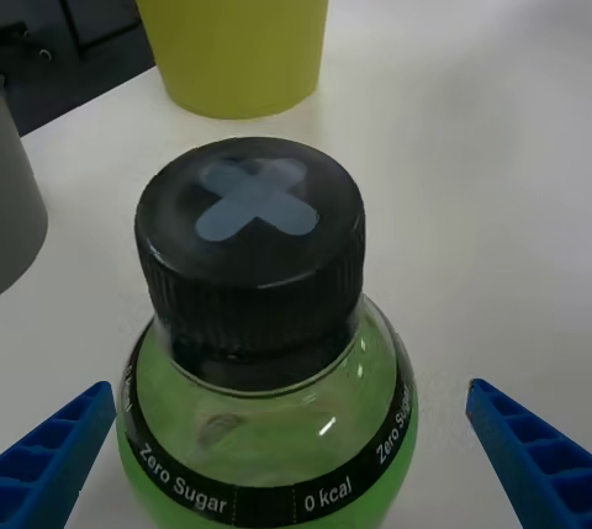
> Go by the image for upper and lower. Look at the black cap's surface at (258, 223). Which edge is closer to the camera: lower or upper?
the lower edge
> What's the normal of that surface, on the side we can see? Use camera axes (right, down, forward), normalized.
(0.00, -0.63, -0.77)
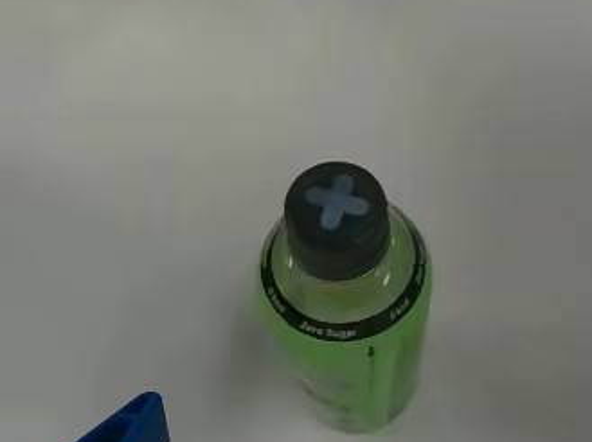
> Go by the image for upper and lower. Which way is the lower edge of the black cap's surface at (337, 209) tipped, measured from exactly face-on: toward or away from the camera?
toward the camera
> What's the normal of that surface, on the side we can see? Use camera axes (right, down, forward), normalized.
(-0.12, -0.43, -0.90)
